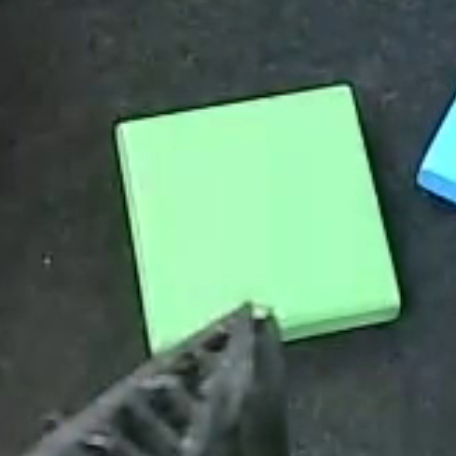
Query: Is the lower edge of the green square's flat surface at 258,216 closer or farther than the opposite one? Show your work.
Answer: Normal (right, down, forward): [-0.05, -0.34, -0.94]
Result: Closer
